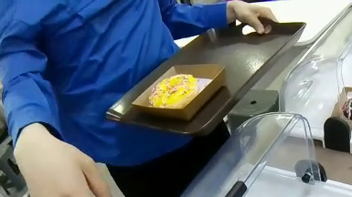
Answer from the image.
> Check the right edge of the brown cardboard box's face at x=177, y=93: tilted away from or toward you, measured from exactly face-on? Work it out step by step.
Normal (right, down, forward): (-0.39, -0.79, -0.48)
Result: toward
